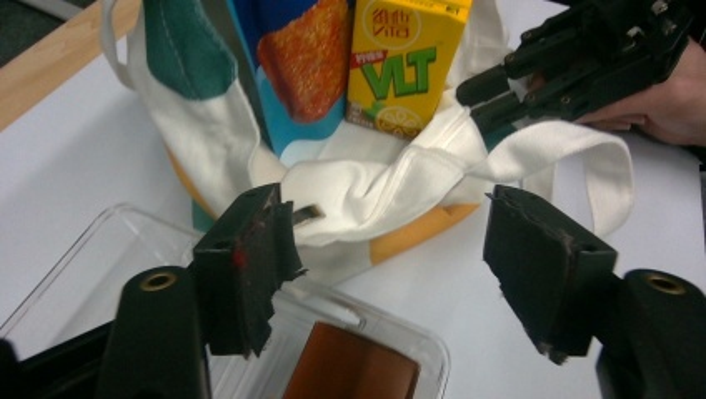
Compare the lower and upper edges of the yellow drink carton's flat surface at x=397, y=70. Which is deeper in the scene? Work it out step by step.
Normal (right, down, forward): x=-0.31, y=0.80, z=-0.52
Result: The lower edge.
